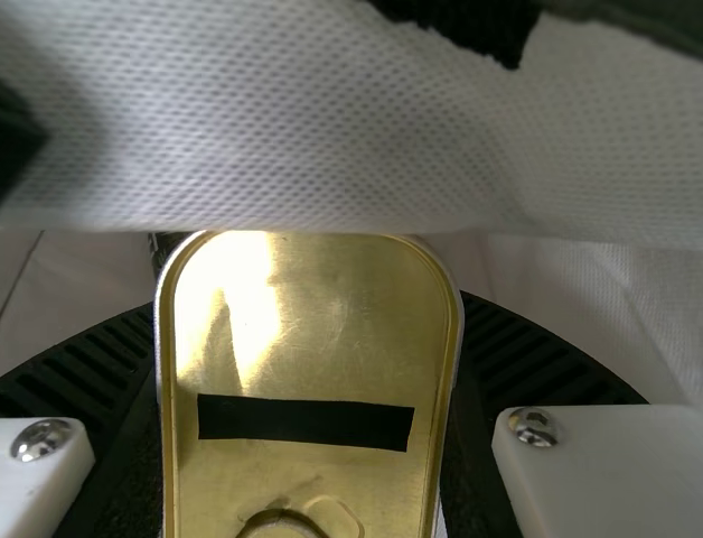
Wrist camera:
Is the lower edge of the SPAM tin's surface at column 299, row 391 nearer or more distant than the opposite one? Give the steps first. Normal (right, down, forward): (0.05, 0.15, -0.99)
Result: More distant.
